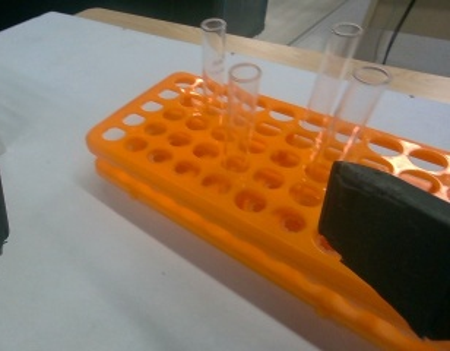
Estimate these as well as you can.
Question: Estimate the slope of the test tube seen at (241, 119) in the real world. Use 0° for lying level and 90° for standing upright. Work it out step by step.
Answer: Ends: upper (245, 63); lower (237, 172)
Axis, lower to upper (right, down, forward): x=0.01, y=-0.54, z=-0.84
Up: x=0.09, y=-0.71, z=-0.70
Result: 77 degrees

